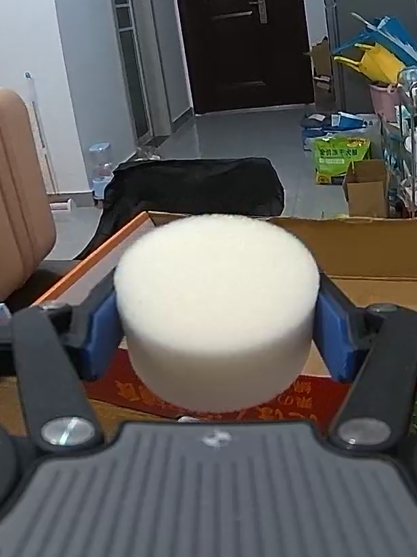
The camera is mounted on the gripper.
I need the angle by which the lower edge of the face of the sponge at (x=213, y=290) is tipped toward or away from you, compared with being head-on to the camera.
Toward me by 44°

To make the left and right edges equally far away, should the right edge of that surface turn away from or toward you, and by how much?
Turn it away from me by 1°

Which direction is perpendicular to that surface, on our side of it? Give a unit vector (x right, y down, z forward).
(-0.02, -0.71, -0.71)

